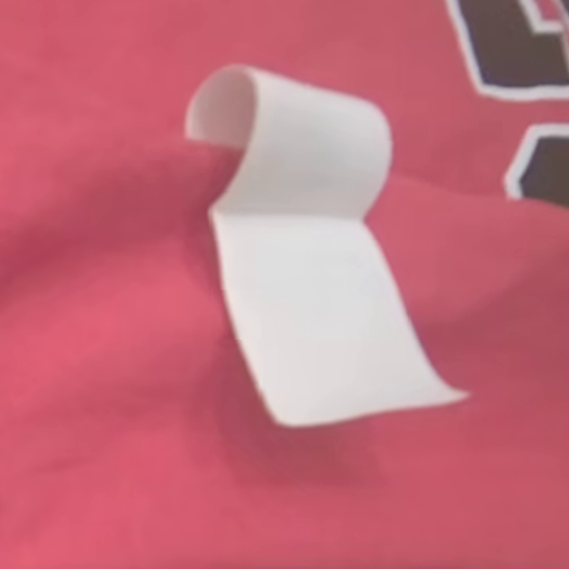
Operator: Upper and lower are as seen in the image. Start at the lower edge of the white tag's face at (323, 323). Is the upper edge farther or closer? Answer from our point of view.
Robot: Farther.
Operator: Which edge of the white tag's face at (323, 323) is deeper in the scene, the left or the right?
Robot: The right edge.
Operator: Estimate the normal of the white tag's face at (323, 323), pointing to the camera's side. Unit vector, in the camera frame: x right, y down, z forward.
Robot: [0.56, -0.51, -0.66]
